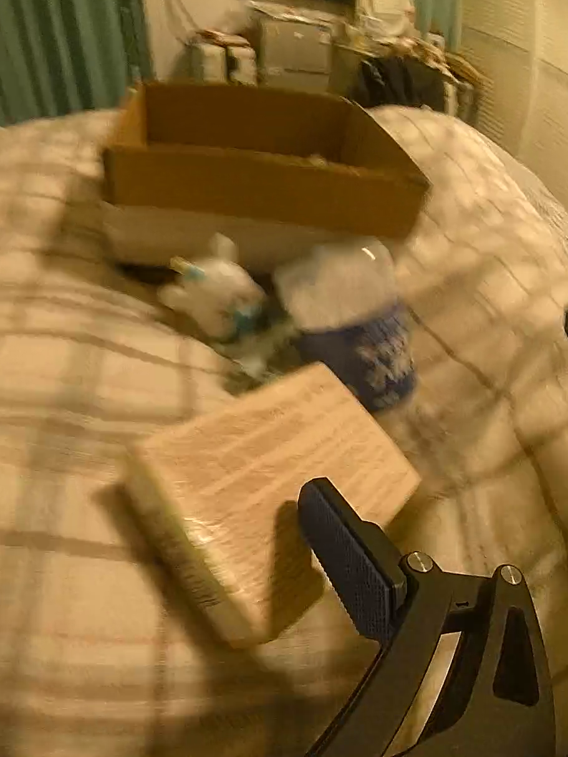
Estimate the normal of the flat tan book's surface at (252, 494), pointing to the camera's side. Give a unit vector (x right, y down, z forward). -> (0.44, -0.65, -0.62)
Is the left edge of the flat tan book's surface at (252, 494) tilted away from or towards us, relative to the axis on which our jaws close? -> Towards us.
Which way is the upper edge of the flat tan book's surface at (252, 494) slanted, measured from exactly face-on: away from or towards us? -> Away from us.
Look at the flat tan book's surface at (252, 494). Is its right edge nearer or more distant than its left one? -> More distant.
